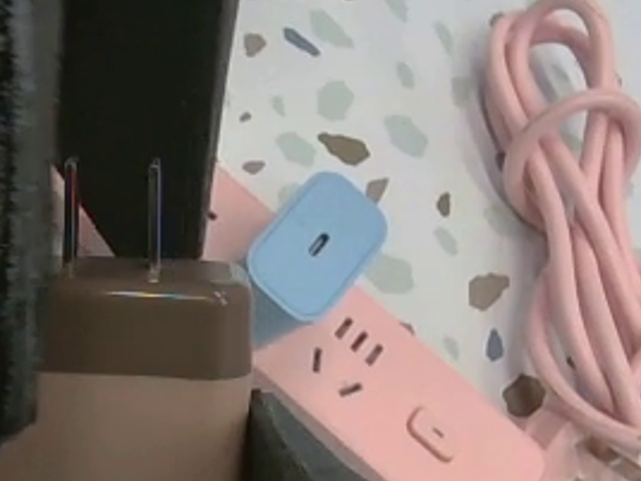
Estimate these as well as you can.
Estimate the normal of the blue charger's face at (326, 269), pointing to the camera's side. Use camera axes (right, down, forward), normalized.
[0.39, -0.34, -0.85]
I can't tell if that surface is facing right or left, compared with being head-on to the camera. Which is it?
right
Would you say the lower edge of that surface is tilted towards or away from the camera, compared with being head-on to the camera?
towards
